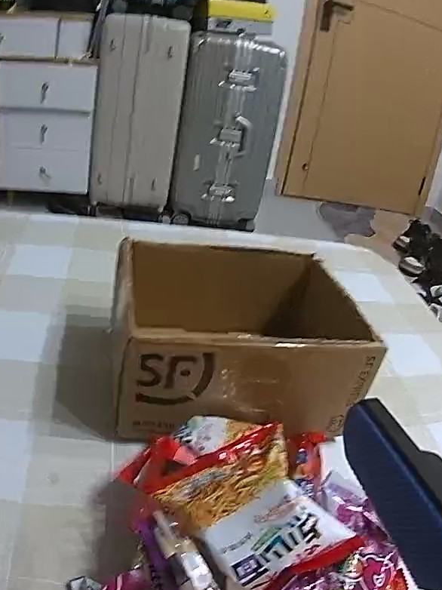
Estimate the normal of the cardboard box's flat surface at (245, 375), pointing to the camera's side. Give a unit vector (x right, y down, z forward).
(0.17, 0.50, -0.85)
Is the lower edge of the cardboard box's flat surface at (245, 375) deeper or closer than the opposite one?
Deeper.
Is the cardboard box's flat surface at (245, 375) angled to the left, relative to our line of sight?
No.
